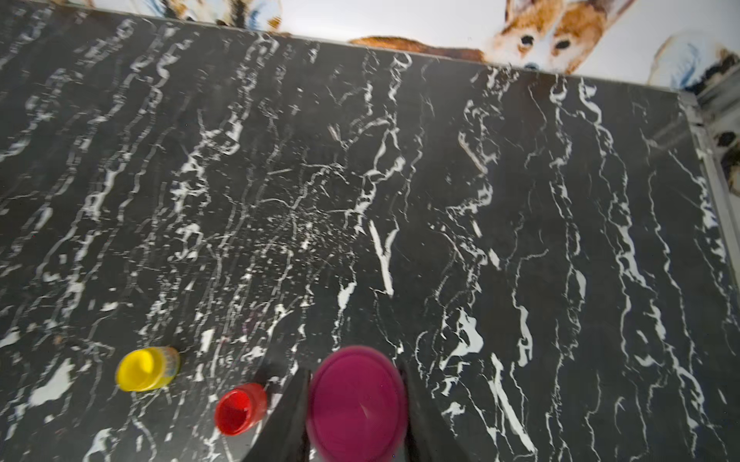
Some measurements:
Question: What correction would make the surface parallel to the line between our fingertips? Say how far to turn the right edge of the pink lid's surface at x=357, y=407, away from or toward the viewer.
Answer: turn it 5 deg away from the viewer

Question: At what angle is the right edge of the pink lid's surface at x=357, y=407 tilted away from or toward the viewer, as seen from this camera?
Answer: 6 deg toward the viewer

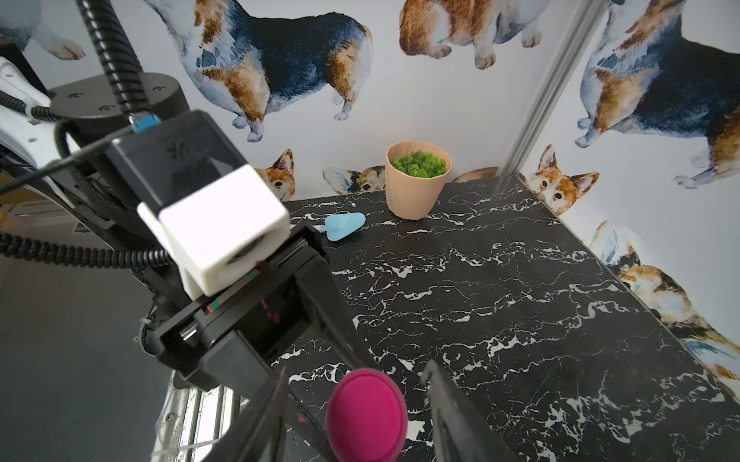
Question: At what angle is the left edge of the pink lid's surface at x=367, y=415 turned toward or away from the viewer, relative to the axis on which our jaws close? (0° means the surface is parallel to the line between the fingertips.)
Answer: 3 deg away from the viewer

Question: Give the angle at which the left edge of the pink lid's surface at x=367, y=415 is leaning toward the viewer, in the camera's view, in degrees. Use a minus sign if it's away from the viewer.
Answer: -1

